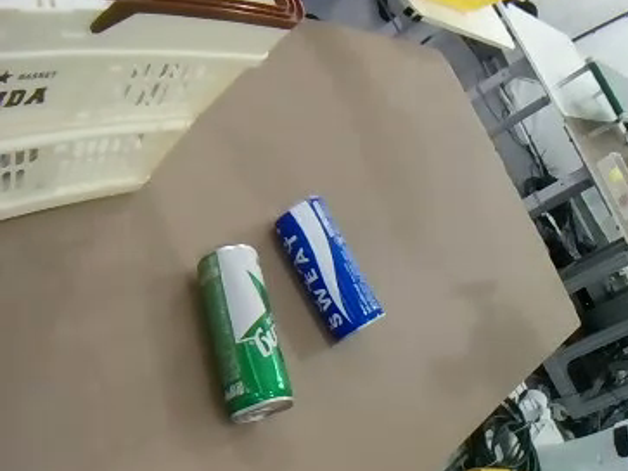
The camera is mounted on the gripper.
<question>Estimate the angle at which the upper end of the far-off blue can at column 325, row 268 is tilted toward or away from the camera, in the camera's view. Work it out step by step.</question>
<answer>Ends: upper column 293, row 206; lower column 358, row 329
Axis, lower to upper (right, down, forward): [-0.47, -0.87, 0.17]
Result: 7° away.</answer>
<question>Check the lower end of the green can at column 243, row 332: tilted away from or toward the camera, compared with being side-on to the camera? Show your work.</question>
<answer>Ends: lower column 265, row 417; upper column 225, row 246
Axis, upper to lower (right, down, forward): [0.23, 0.88, -0.41]
Result: Toward.</answer>
